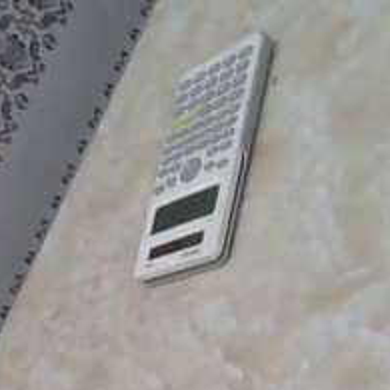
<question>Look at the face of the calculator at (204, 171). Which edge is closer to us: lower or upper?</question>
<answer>Lower.</answer>
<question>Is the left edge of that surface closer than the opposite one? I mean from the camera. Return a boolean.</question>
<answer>False</answer>
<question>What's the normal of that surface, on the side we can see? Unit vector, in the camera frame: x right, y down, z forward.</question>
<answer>x=-0.66, y=-0.50, z=-0.56</answer>
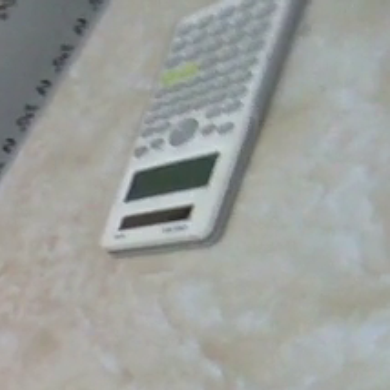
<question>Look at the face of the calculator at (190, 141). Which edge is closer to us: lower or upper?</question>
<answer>Lower.</answer>
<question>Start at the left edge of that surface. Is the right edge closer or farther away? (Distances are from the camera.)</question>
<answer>Closer.</answer>
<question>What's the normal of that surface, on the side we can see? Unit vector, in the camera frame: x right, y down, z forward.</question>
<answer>x=-0.54, y=-0.51, z=-0.67</answer>
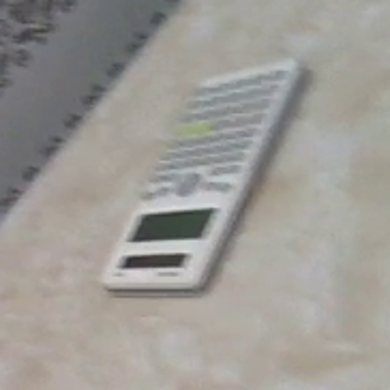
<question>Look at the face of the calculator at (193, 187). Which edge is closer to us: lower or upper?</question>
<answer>Lower.</answer>
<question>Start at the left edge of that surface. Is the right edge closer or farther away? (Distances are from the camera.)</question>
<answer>Closer.</answer>
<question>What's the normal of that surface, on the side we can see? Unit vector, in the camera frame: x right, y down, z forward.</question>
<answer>x=-0.49, y=-0.64, z=-0.59</answer>
